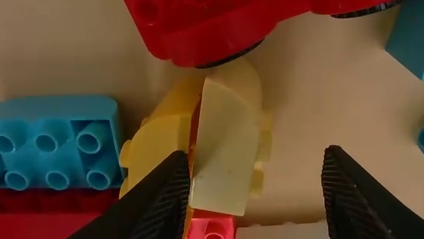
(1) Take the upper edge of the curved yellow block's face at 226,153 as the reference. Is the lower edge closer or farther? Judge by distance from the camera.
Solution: farther
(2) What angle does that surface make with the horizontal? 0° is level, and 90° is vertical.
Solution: 6 degrees
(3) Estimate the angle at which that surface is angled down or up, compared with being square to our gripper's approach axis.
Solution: 14 degrees up
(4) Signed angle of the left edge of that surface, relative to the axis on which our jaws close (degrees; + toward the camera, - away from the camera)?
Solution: -3
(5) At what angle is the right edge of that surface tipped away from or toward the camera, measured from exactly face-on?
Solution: 9 degrees toward
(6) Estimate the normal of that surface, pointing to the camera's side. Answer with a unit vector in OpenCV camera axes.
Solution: (-0.18, 0.40, -0.90)
